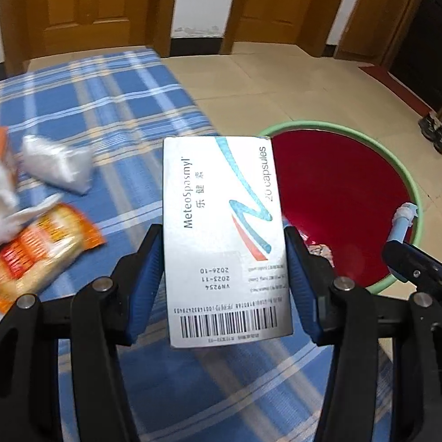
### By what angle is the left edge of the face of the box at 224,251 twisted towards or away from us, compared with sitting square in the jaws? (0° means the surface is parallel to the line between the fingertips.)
8 deg towards

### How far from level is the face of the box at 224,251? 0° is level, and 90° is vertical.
20 deg

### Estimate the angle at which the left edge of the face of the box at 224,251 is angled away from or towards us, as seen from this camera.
8 deg towards

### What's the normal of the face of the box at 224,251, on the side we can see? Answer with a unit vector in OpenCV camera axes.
x=0.13, y=-0.19, z=-0.97

